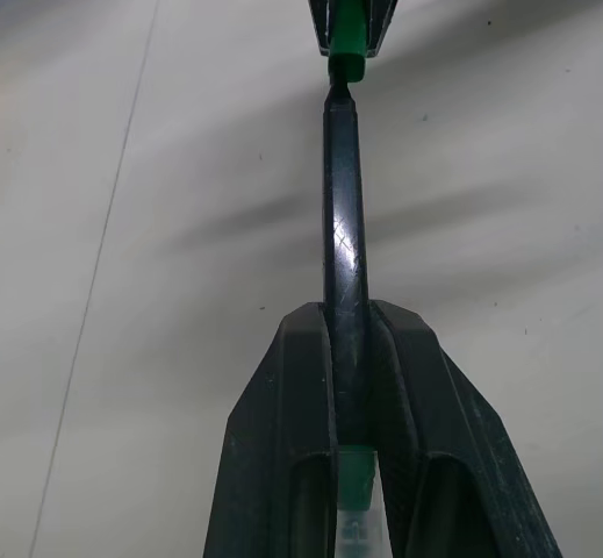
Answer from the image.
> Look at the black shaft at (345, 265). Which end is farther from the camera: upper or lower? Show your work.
Ends: lower (351, 443); upper (338, 82)
Axis, upper to lower (right, down, forward): x=-0.01, y=0.90, z=-0.43
Result: The upper end
